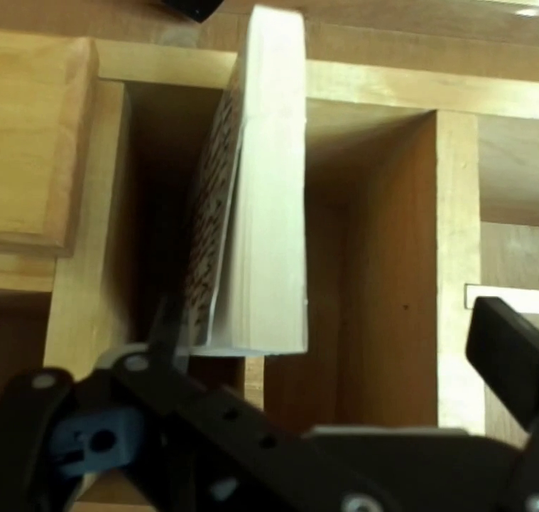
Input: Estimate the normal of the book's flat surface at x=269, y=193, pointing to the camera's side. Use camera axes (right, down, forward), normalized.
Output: (0.29, -0.23, -0.93)
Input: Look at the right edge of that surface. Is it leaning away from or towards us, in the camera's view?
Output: away from us
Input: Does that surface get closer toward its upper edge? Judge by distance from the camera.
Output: no
